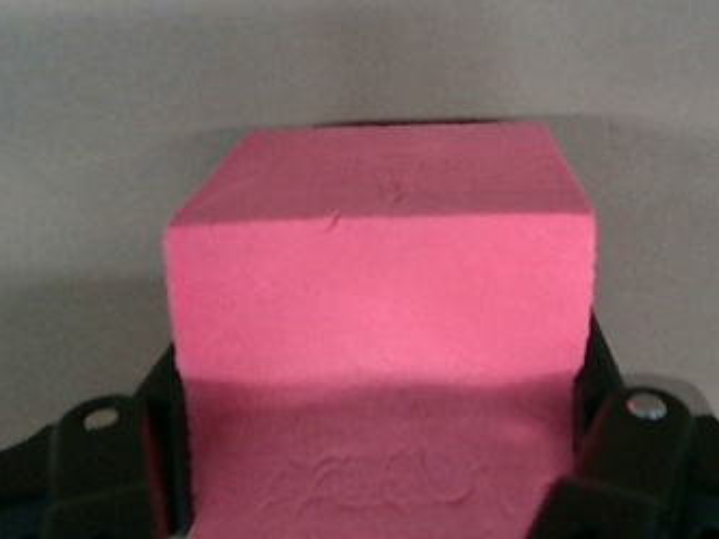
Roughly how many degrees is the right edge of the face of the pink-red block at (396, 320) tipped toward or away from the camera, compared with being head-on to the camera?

2° toward

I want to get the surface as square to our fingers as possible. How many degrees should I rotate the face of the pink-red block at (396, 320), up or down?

Turn it 2° up

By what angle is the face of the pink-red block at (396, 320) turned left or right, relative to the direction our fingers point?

1° right

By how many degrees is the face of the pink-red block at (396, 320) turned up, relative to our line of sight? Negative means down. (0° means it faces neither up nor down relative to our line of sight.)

-29

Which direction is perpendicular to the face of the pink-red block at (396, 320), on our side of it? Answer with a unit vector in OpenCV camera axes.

x=-0.07, y=0.43, z=-0.90

